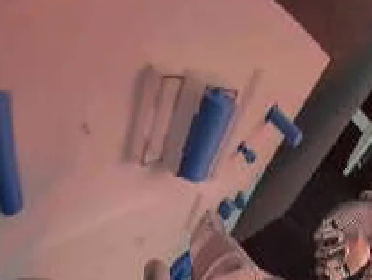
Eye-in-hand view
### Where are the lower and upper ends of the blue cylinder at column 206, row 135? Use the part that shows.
column 189, row 180 and column 223, row 89

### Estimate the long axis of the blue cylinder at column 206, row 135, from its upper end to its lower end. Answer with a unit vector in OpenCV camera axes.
x=-0.32, y=0.83, z=0.46

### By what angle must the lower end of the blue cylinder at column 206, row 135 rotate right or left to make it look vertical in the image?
turn it right by 21 degrees

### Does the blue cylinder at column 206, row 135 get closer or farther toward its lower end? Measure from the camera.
farther

